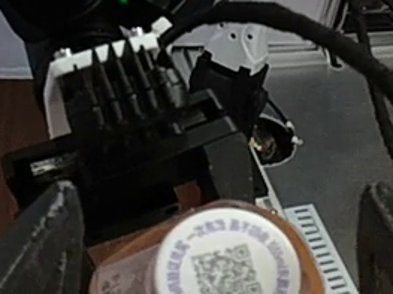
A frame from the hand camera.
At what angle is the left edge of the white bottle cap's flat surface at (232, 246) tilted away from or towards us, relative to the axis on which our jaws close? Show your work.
Normal (right, down, forward): (0.05, -0.34, -0.94)
Line between the fingertips: (1.00, 0.01, -0.04)
Result: 5 degrees towards
